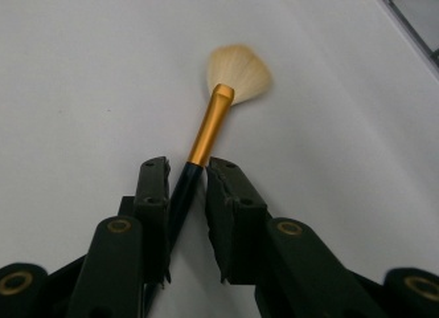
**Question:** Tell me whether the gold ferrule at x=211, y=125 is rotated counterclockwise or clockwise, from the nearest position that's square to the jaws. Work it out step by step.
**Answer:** Ends: upper x=226, y=85; lower x=196, y=164
Axis, lower to upper (right, down, forward): (0.35, -0.92, 0.18)
Fingers: (-0.20, -0.31, 0.93)
Result: Clockwise

